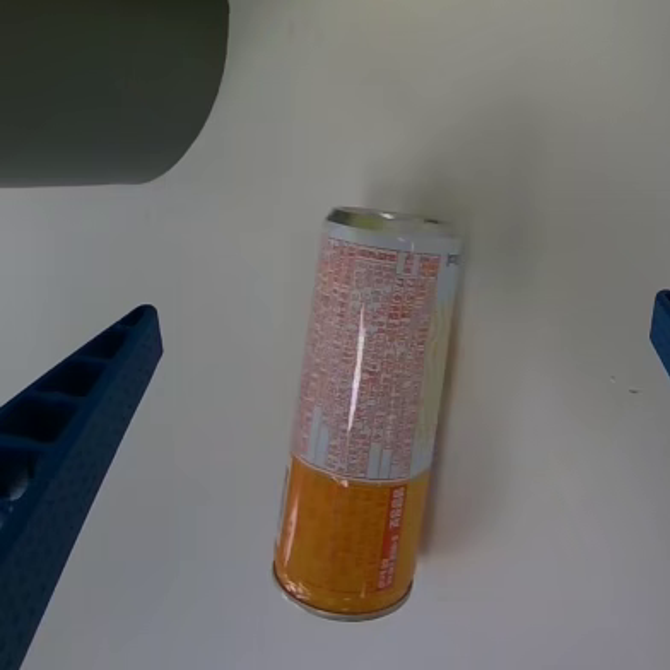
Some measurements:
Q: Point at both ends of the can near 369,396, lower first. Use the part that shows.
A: 339,618 and 393,212
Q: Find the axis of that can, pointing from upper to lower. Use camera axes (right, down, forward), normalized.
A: x=-0.13, y=0.97, z=0.22
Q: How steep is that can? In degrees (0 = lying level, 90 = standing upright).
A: 0 deg
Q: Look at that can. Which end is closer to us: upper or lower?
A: Upper
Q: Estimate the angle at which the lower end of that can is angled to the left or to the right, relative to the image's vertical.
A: Left by 8 deg
